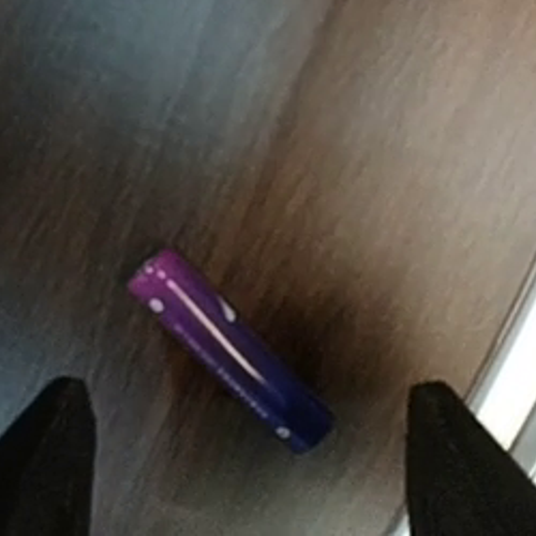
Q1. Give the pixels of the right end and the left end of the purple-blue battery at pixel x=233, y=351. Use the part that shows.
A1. x=323, y=438 and x=146, y=262

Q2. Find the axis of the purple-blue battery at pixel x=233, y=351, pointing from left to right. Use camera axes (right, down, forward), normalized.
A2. (0.68, 0.71, 0.18)

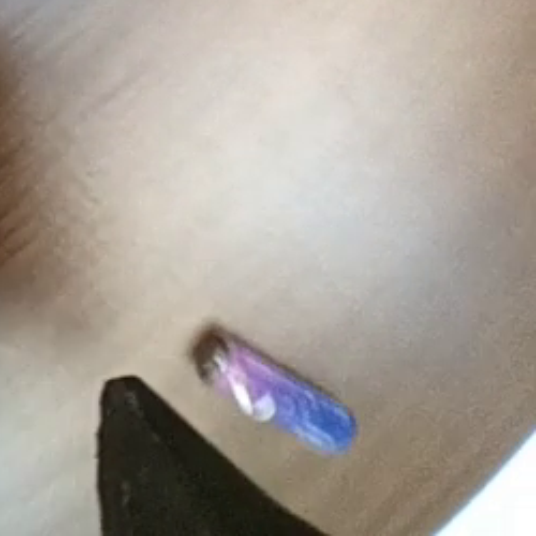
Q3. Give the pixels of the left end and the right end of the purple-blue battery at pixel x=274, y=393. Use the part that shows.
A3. x=198, y=345 and x=352, y=442

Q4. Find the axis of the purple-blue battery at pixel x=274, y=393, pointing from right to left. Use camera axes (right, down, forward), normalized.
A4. (-0.69, -0.49, -0.53)

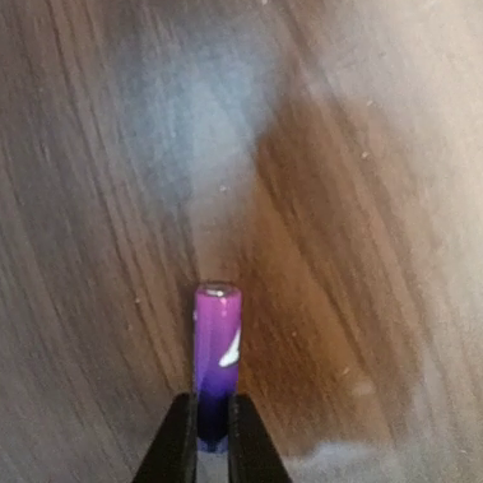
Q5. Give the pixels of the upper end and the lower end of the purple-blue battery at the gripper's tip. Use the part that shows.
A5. x=220, y=284 and x=211, y=451

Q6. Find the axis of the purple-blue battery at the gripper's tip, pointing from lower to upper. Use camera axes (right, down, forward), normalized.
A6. (0.05, -0.99, -0.16)

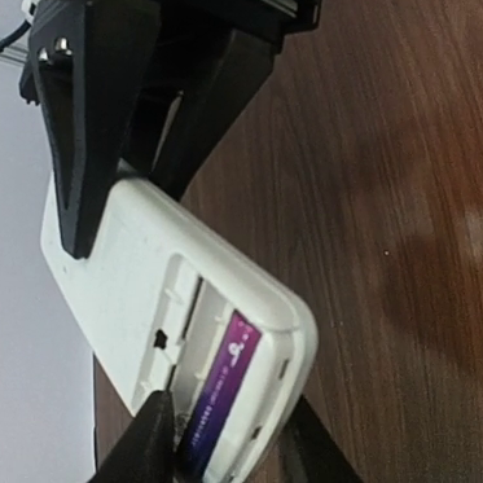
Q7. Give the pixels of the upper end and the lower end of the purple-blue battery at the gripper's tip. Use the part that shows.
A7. x=248, y=317 and x=183, y=479

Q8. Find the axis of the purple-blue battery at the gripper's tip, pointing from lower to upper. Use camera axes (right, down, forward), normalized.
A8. (0.30, -0.90, -0.30)

